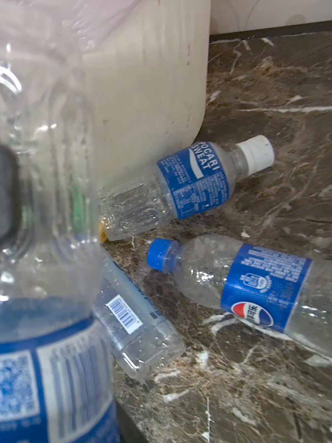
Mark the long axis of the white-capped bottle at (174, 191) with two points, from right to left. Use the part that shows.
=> (271, 145) and (101, 226)
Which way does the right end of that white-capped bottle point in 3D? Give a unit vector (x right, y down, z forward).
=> [0.91, -0.41, 0.09]
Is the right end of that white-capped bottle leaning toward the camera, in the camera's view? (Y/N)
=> N
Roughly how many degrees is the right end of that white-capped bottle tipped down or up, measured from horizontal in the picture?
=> up by 25 deg
